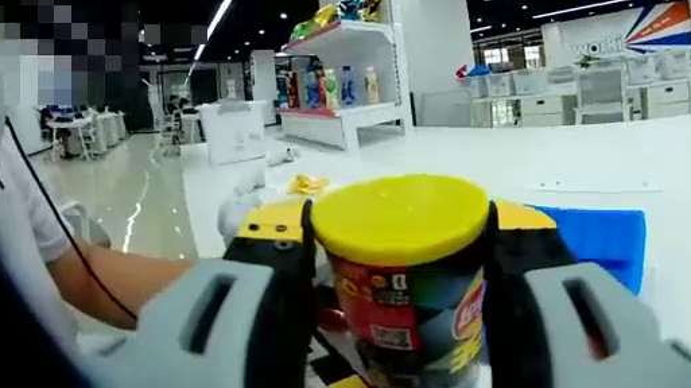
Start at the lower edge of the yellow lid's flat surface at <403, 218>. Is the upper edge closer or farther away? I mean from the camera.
farther away

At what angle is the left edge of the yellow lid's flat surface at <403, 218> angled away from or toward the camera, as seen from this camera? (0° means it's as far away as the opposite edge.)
away from the camera by 1°

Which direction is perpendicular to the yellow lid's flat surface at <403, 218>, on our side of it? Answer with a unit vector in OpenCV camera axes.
(-0.07, -0.86, -0.50)

